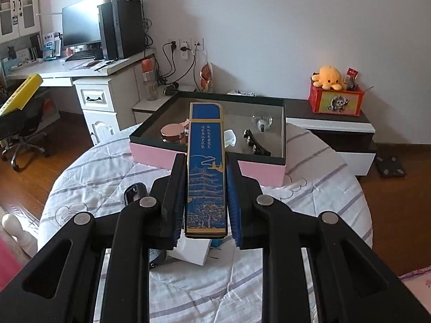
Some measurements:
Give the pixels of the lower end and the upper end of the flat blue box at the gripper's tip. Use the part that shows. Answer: (207, 238) and (204, 102)
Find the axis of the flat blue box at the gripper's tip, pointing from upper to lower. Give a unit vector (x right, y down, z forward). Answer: (0.04, 0.87, -0.50)
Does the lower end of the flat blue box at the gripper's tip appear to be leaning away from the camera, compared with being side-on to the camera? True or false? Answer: False.
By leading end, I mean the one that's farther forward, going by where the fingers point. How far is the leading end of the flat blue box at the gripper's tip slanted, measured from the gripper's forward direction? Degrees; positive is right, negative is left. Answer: -1
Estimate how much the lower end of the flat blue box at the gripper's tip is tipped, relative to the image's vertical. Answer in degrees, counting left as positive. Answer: -1
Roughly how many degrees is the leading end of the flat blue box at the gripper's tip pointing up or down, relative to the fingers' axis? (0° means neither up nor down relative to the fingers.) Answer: 31° up.
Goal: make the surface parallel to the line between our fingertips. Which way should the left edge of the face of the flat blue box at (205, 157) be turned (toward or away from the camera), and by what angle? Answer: 0°.
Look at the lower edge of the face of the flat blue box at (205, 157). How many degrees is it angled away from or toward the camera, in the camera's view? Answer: 32° toward the camera.
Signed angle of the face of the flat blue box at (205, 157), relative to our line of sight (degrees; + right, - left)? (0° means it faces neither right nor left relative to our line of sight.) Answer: 0
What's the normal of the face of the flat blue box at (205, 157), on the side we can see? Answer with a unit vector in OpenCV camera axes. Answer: (0.04, -0.51, -0.86)
